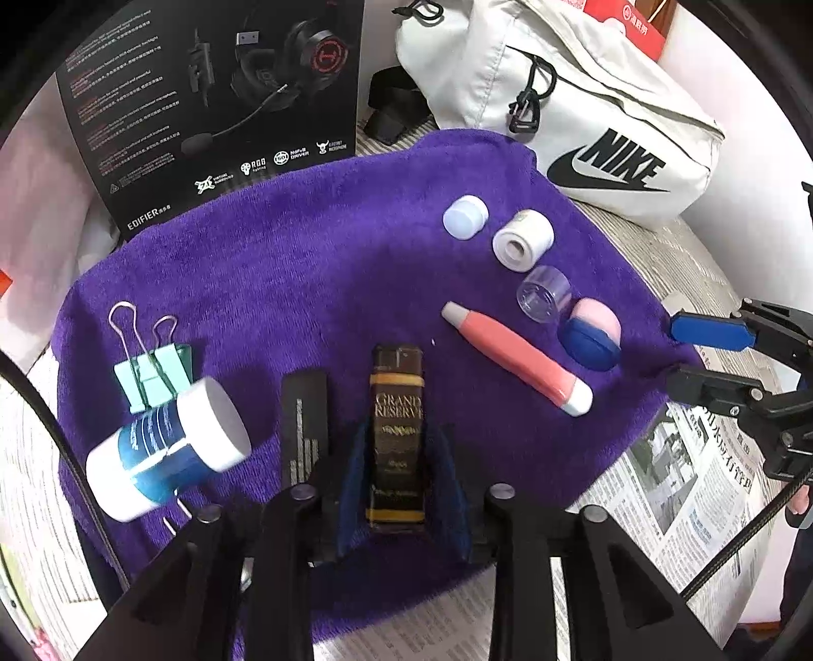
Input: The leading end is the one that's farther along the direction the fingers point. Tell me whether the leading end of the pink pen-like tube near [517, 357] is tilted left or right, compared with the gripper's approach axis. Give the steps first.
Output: Ends: left [443, 307]; right [589, 410]
Axis, right to left (right, down, forward): (-0.81, -0.55, 0.20)
Fingers: (-0.03, -0.19, 0.98)
Result: left
